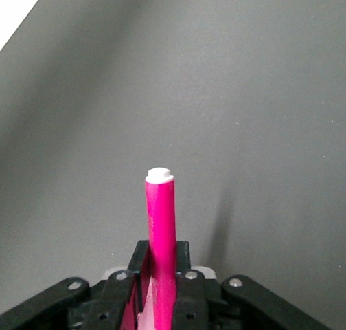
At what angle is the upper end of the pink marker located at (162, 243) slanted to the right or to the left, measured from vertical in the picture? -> 2 deg to the left
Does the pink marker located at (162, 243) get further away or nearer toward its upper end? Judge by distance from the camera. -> Nearer
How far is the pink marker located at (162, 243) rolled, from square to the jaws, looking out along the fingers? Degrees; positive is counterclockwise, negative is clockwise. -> 0
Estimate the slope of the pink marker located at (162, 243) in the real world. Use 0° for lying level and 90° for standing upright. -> 33 deg
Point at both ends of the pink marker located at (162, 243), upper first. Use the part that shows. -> (159, 167) and (165, 329)
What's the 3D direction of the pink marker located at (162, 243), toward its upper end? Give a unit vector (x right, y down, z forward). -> x=-0.03, y=-0.99, z=-0.10
